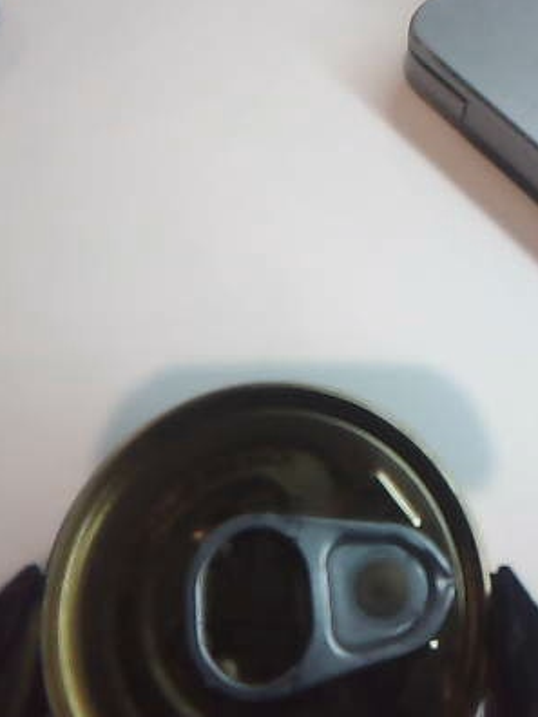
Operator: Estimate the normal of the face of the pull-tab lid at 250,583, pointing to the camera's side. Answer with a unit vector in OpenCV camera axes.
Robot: x=-0.13, y=-0.25, z=-0.96
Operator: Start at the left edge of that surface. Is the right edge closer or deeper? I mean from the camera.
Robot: closer
